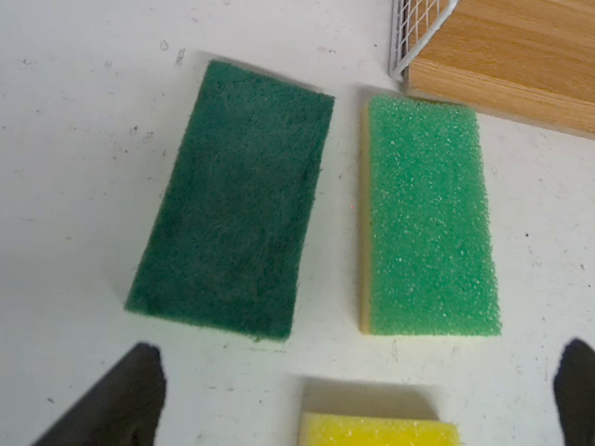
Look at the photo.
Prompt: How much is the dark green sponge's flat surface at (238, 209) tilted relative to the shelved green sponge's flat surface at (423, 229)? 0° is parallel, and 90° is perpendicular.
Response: 1°

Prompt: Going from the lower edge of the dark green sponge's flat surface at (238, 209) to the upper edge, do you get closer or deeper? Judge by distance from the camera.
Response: deeper

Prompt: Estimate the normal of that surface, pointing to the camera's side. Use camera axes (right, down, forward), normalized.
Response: [0.20, -0.20, -0.96]

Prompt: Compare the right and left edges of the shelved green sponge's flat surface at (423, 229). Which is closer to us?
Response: the left edge

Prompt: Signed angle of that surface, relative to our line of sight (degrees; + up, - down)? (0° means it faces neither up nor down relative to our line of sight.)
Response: 12

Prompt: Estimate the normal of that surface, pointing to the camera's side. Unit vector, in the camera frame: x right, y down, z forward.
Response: [0.19, -0.18, -0.96]

